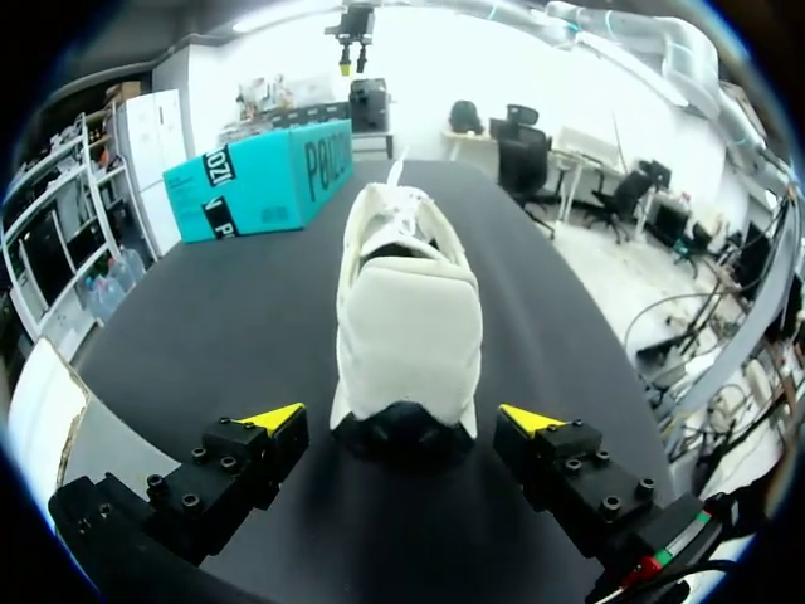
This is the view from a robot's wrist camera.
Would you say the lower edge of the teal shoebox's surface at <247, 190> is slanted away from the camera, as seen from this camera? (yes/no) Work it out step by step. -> Normal (right, down, forward): x=-0.01, y=0.66, z=-0.75
Result: Yes
